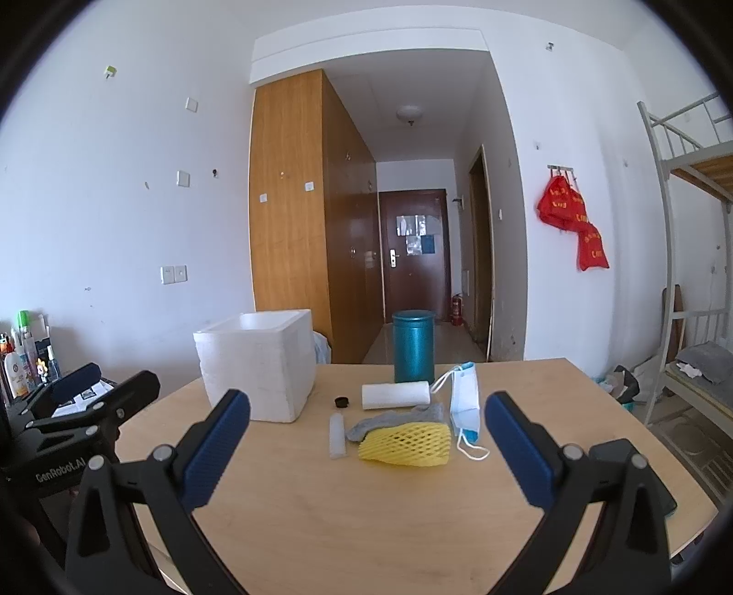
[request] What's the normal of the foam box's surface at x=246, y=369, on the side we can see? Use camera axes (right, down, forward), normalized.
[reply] (-0.09, 0.14, -0.99)
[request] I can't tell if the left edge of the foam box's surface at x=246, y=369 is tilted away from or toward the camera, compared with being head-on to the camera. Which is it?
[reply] away
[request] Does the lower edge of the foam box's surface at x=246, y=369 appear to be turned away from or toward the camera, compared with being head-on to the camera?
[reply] away
